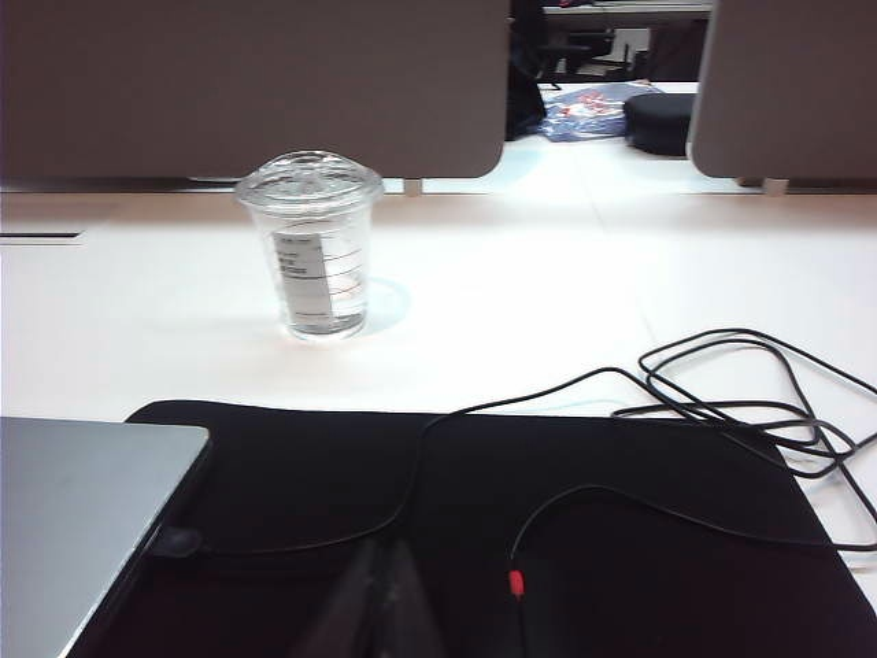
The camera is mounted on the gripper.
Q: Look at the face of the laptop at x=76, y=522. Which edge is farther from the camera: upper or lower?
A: Upper
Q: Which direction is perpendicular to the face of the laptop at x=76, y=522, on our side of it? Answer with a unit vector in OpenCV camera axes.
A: [-0.02, -0.86, -0.51]
